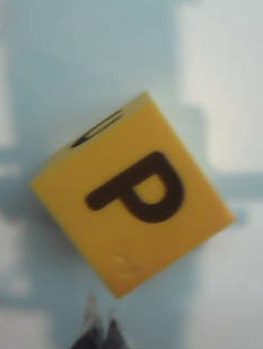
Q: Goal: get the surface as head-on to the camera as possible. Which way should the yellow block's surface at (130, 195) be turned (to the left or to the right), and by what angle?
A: Turn it left by 1 degree
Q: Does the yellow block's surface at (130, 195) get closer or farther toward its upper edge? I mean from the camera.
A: Closer
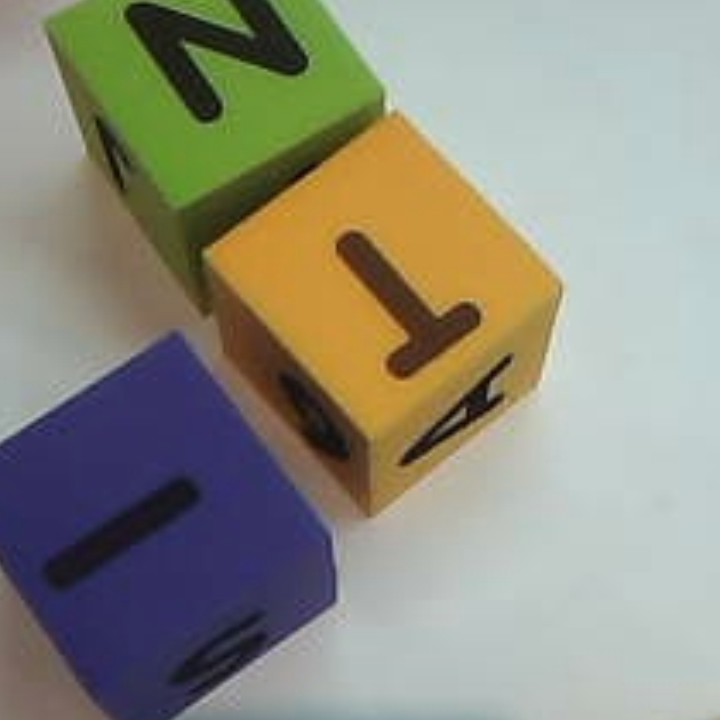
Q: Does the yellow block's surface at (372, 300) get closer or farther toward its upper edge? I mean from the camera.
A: Farther
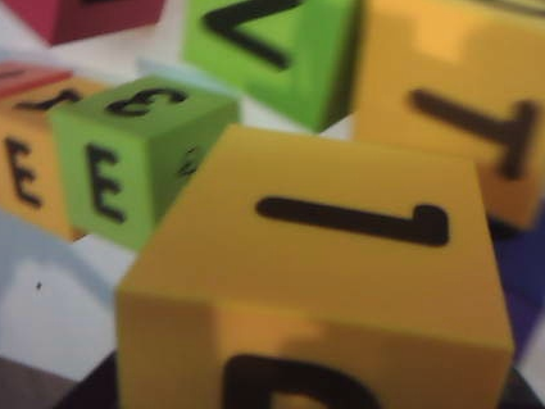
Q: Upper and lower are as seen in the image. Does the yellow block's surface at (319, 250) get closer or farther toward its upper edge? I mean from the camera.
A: Farther
